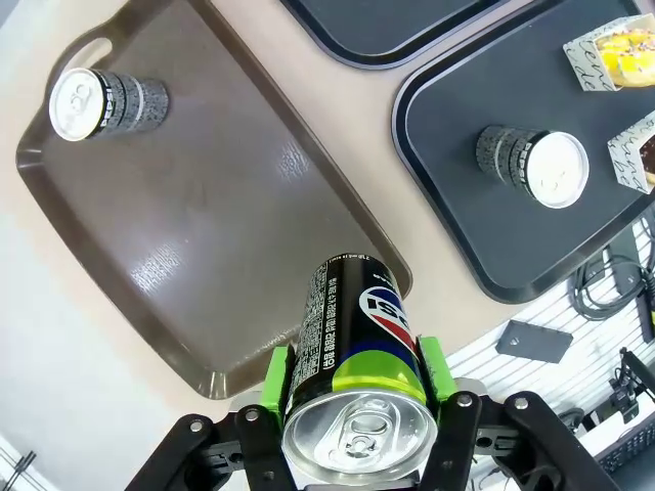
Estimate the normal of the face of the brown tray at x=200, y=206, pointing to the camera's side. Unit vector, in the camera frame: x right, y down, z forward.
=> x=-0.03, y=0.36, z=-0.93
